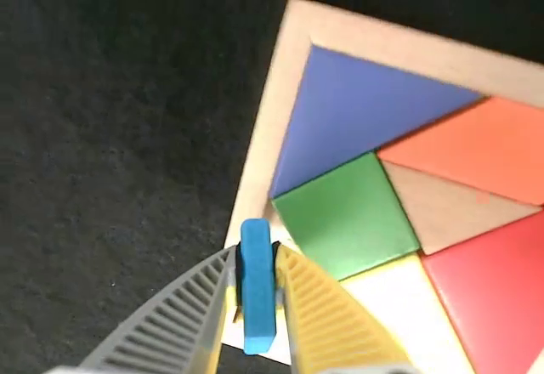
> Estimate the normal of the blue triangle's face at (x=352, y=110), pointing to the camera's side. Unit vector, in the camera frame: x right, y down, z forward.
[-0.11, 0.34, -0.93]
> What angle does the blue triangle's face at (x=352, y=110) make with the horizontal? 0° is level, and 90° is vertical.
3°.
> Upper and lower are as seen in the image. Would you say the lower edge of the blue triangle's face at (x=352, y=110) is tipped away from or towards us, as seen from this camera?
Away from us.
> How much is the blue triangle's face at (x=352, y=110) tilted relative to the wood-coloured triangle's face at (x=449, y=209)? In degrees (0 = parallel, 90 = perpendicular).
5°.
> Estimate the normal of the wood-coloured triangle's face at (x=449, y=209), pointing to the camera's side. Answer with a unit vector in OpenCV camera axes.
[-0.13, 0.26, -0.96]
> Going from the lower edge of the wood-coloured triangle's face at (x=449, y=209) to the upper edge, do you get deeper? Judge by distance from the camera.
No.
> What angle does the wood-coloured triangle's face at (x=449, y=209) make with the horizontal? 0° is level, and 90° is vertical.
1°.
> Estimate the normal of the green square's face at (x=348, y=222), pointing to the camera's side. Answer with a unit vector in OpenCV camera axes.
[-0.13, 0.27, -0.95]
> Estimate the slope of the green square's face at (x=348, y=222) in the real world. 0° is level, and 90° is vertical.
1°.
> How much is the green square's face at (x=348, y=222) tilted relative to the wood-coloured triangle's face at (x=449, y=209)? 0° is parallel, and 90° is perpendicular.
1°.
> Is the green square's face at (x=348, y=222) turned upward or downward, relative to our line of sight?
Downward.
